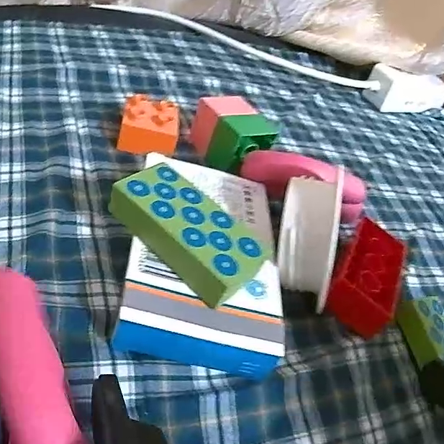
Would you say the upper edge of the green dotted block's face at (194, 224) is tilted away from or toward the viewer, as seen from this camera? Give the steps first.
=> Normal (right, down, forward): (0.33, -0.69, -0.64)
Result: away
